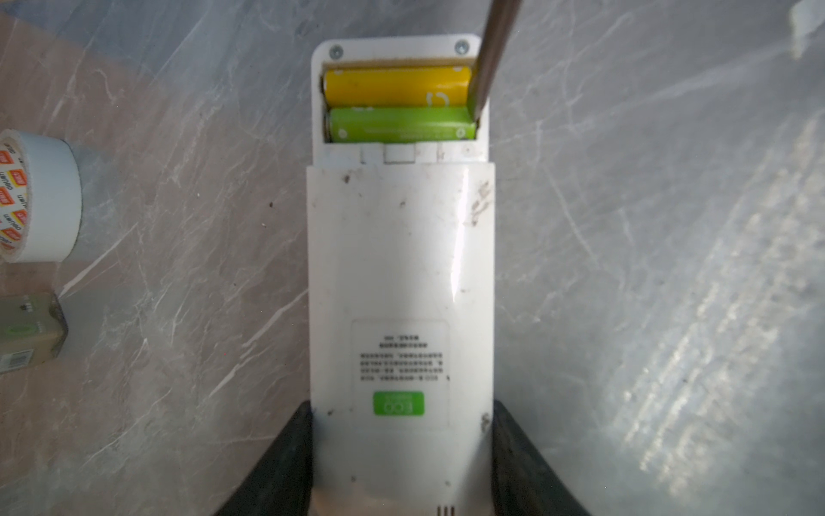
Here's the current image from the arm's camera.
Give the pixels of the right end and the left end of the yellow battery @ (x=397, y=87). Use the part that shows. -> (x=470, y=86) and (x=323, y=89)
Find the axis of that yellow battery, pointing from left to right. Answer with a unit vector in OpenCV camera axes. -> x=1.00, y=0.03, z=-0.05
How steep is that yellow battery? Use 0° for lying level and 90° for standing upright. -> 19 degrees.
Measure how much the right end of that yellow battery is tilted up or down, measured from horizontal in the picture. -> 1 degree up.
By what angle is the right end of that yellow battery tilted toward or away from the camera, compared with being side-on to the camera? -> 6 degrees toward.
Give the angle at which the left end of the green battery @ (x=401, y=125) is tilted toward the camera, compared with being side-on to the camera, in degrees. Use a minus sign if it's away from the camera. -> -4
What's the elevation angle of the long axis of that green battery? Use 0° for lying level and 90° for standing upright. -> 20 degrees.
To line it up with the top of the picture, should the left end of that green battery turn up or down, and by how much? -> 0 degrees.
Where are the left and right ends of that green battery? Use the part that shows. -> (x=326, y=125) and (x=476, y=125)
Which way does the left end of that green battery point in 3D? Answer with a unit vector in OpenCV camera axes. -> x=-1.00, y=-0.03, z=0.03
